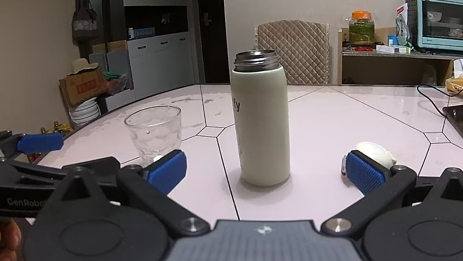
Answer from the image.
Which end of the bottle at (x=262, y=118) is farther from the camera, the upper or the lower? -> Lower.
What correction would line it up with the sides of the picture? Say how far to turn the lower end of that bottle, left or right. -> Turn it left by 2 deg.
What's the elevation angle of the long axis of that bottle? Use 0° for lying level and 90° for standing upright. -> 87 deg.
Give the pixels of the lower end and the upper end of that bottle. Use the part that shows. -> (x=265, y=186) and (x=259, y=50)
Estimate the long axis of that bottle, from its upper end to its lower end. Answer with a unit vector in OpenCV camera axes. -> (0.08, 0.92, 0.39)
